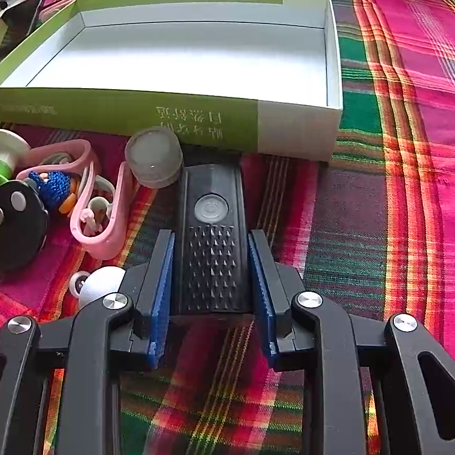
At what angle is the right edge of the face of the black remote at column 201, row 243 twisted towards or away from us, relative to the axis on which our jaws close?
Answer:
towards us by 6°
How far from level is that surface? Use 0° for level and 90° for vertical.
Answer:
1°
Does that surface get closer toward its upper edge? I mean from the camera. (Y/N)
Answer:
N
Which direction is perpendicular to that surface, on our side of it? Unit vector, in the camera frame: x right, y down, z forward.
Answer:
[-0.05, -0.47, -0.88]
